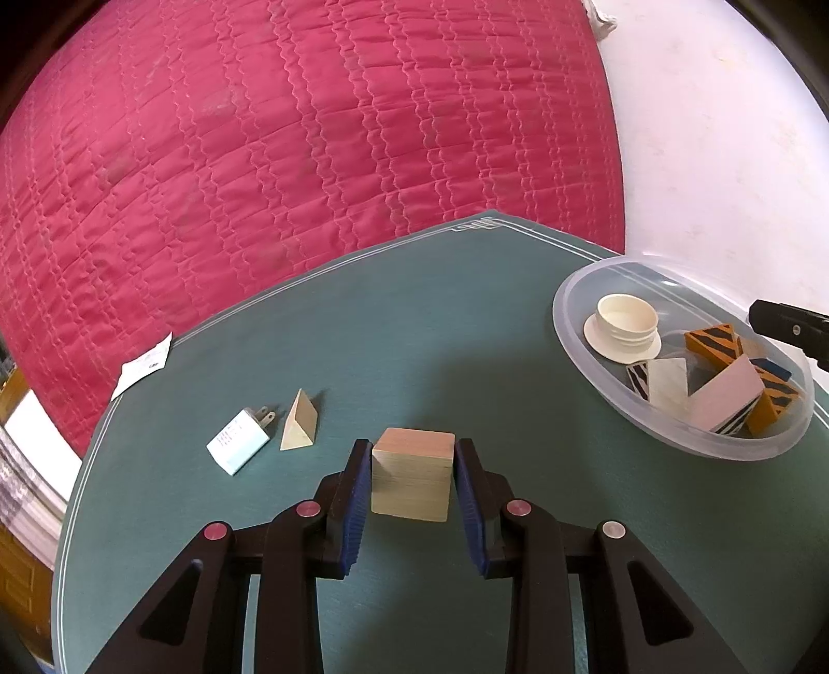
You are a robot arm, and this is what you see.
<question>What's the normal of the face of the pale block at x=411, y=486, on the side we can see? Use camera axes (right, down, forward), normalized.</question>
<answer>(-0.22, 0.05, -0.97)</answer>
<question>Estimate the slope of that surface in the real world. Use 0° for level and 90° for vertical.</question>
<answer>57 degrees</answer>
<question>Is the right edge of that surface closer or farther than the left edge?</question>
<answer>Closer</answer>
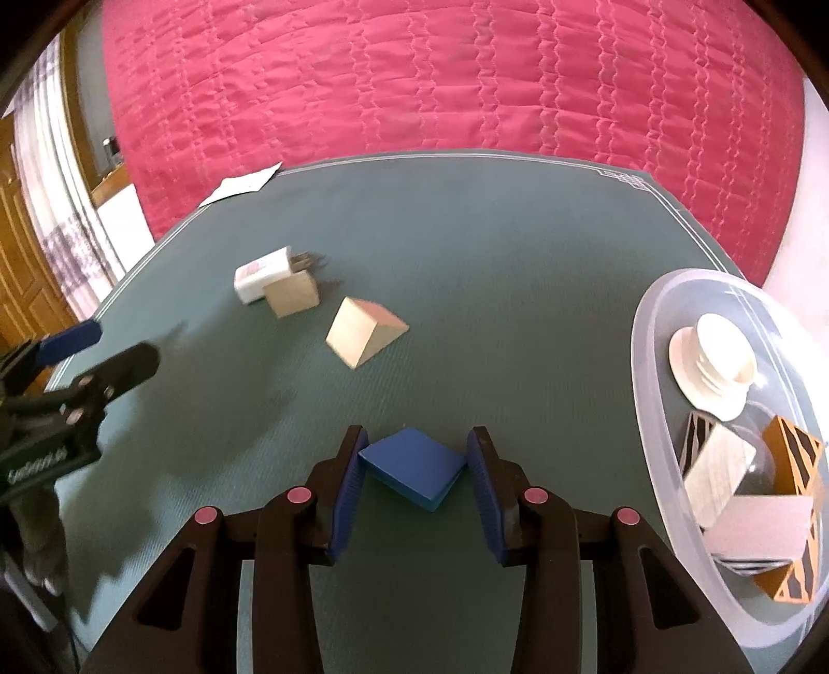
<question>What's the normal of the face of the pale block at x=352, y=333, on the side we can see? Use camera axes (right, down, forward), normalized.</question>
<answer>(-0.59, -0.06, -0.81)</answer>
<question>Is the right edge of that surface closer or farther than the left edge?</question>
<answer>Closer</answer>
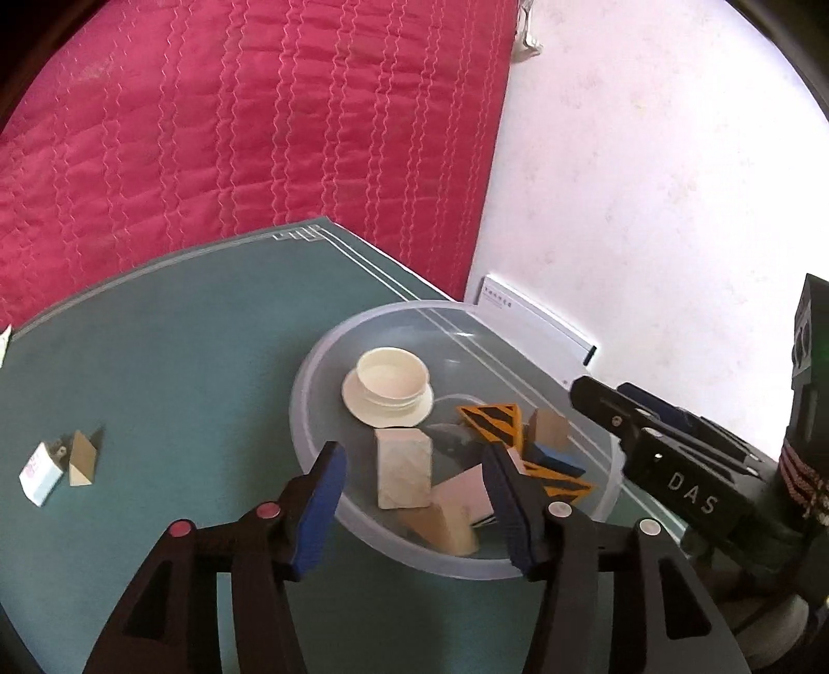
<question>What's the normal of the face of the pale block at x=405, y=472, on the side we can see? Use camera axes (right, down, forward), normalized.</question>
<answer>(0.15, -0.31, -0.94)</answer>
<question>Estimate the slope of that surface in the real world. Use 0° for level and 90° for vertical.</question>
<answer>34 degrees</answer>
